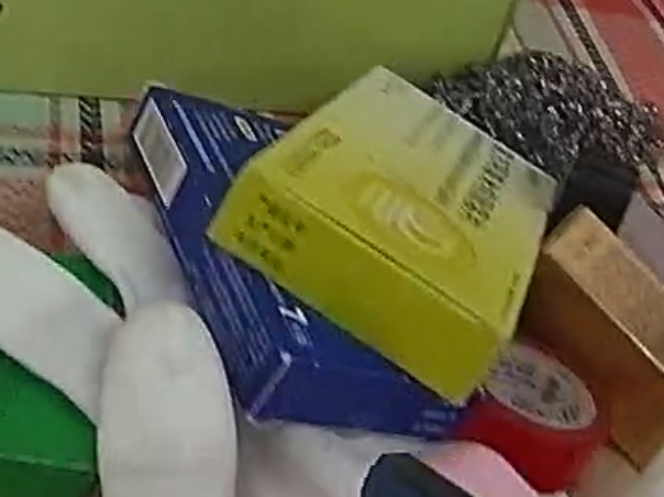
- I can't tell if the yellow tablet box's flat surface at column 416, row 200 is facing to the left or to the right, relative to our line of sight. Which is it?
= Right
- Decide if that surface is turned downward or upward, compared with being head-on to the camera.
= Up
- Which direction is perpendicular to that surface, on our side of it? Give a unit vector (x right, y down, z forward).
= x=0.47, y=-0.77, z=-0.43
